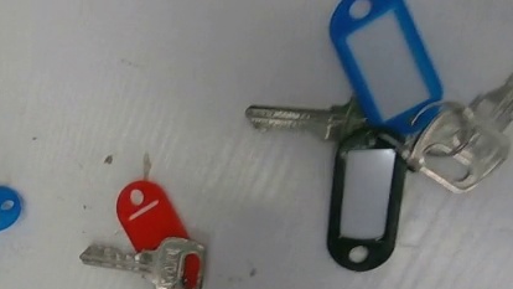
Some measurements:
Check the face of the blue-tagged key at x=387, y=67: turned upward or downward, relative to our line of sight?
upward
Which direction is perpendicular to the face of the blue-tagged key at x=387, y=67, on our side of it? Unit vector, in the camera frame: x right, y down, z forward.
(-0.12, -0.07, -0.99)
